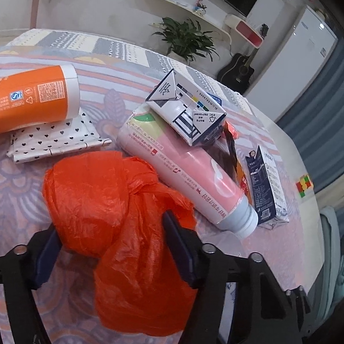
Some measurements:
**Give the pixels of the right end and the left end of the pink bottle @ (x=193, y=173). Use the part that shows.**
(x=251, y=233) and (x=128, y=119)

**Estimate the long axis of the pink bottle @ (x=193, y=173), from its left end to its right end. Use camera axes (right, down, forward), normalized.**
x=0.74, y=0.64, z=0.21

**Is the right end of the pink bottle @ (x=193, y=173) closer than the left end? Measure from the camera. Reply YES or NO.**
NO

